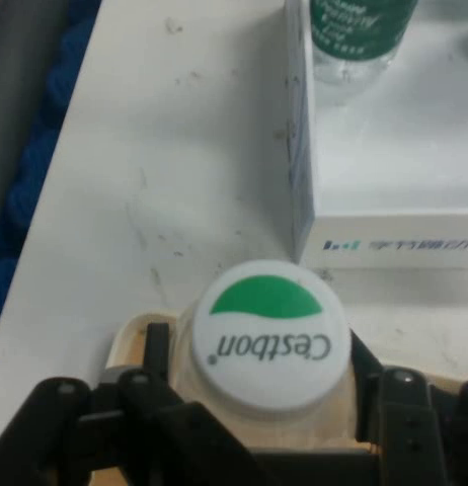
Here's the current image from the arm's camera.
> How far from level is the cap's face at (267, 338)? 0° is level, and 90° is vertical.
16 deg
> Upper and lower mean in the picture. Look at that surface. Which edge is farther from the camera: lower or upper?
Upper
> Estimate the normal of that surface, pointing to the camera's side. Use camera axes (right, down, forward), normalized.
[-0.01, -0.60, -0.80]
